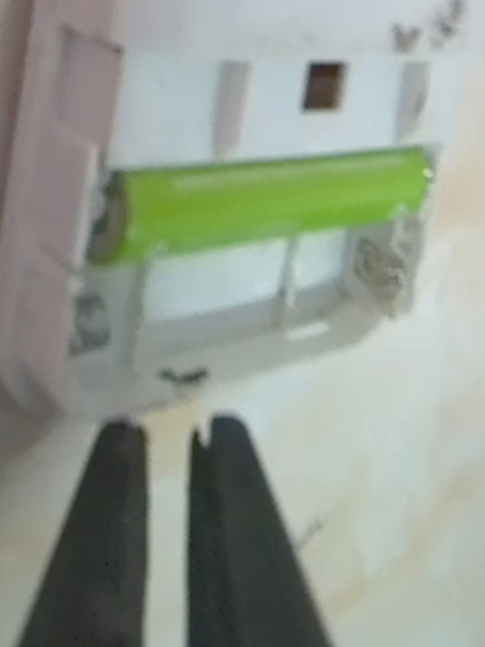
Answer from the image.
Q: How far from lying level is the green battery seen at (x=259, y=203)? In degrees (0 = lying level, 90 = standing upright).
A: 7°
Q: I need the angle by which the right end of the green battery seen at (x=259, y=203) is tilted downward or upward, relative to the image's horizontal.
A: 7° upward
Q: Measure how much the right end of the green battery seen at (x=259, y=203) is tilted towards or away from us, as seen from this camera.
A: 38° away from us
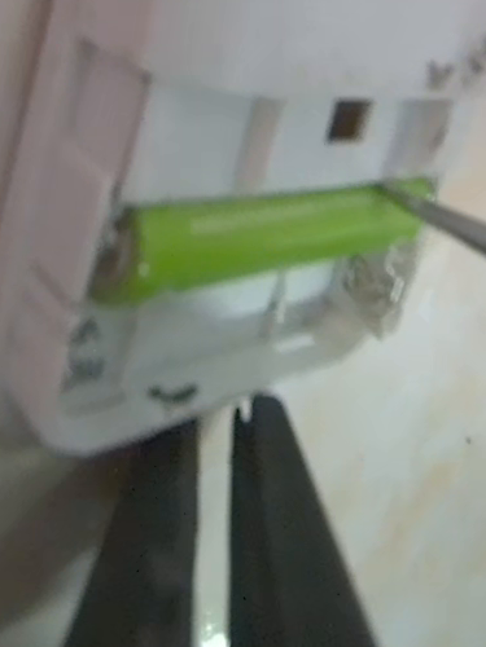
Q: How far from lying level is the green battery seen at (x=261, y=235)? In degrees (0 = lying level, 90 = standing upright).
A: 5°
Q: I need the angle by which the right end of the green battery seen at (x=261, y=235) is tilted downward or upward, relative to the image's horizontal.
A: 10° upward
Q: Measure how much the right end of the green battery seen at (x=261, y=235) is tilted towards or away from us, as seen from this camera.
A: 42° away from us
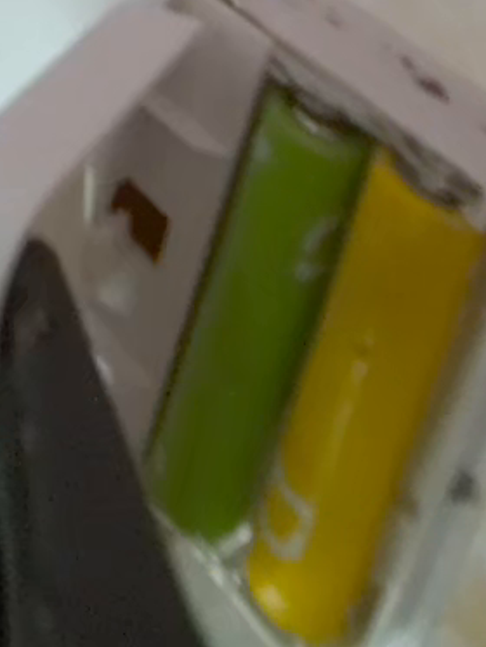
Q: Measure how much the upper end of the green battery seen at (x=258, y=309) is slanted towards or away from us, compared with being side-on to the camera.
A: 29° towards us
